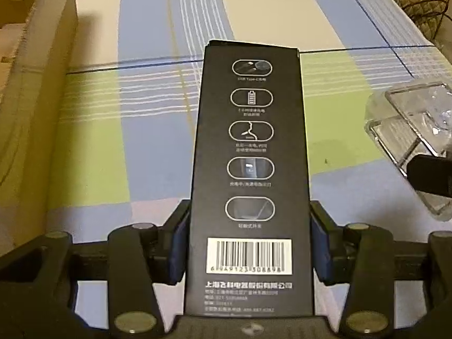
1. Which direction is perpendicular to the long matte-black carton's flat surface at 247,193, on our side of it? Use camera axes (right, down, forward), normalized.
[0.03, -0.42, -0.91]
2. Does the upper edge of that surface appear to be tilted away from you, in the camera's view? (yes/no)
Yes.
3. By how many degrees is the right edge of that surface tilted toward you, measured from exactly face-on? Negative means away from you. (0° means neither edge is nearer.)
-5
